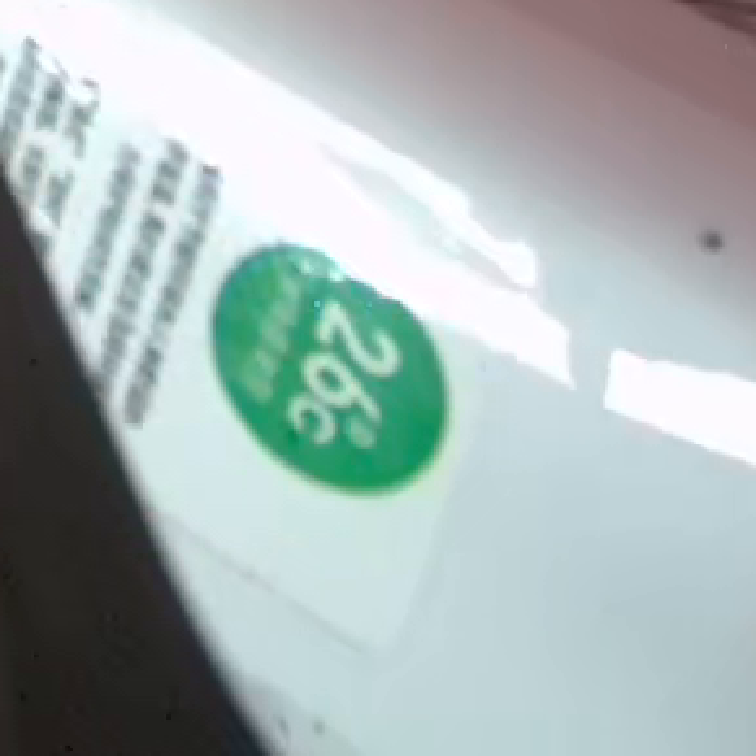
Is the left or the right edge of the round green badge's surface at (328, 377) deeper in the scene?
left
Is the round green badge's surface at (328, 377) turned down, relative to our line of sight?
yes
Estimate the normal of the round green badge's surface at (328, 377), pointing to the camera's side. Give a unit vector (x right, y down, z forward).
x=-0.18, y=0.56, z=-0.81
